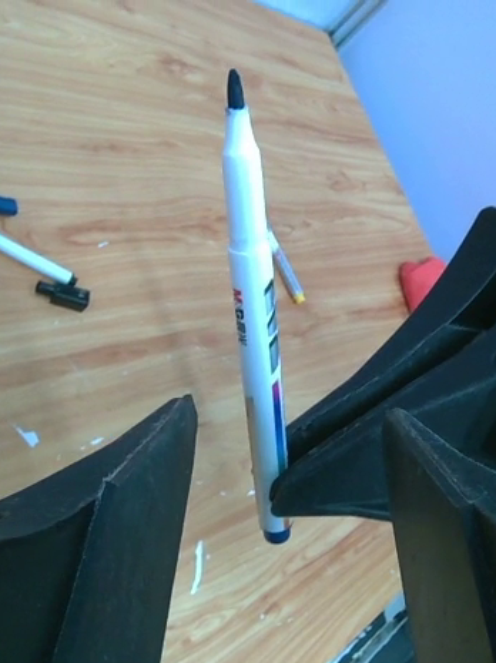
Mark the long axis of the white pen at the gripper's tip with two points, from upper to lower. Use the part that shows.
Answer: (235, 70) and (275, 543)
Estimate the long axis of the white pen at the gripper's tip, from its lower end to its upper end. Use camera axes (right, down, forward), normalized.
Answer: (-0.08, -0.88, -0.47)
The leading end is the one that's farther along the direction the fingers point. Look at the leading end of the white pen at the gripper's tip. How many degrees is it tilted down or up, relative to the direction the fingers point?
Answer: Up by 70 degrees
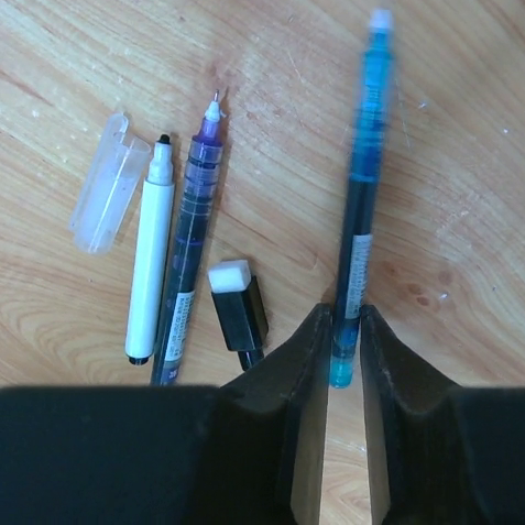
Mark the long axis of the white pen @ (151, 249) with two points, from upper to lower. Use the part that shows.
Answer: (165, 134) and (138, 364)
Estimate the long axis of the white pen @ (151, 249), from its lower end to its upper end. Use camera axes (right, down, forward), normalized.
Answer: (0.19, -0.90, -0.40)
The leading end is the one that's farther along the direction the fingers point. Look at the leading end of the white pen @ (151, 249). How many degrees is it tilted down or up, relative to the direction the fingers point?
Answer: Up by 61 degrees
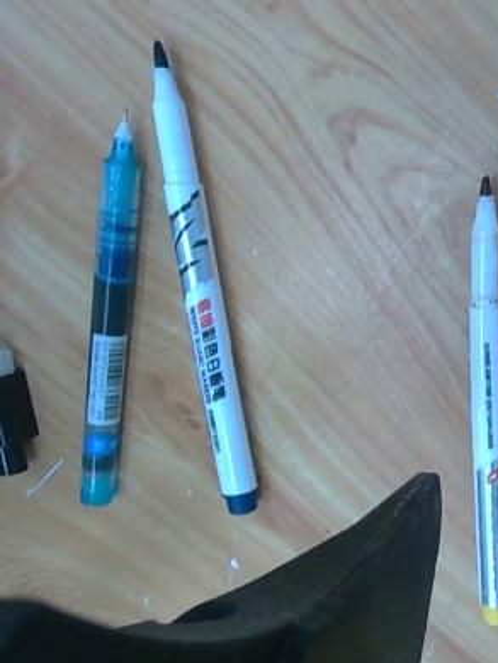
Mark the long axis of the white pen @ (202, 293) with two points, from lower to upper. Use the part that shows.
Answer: (242, 513) and (157, 41)
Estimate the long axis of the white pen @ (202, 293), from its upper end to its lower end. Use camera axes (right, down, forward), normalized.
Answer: (0.13, 0.98, 0.11)
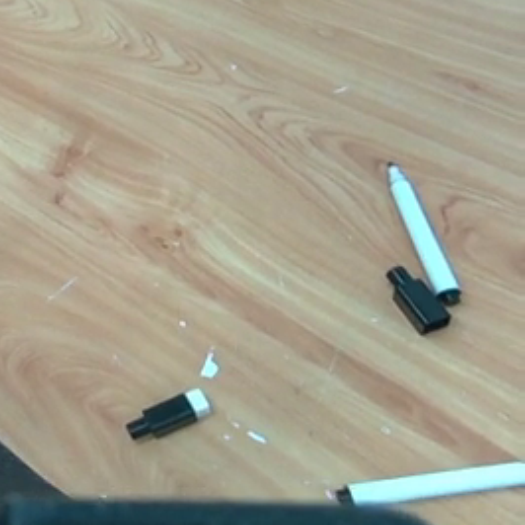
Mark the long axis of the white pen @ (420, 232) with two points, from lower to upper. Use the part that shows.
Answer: (453, 303) and (389, 162)
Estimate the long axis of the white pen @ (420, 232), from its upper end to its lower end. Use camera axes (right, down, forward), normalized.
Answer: (0.22, 0.82, -0.53)
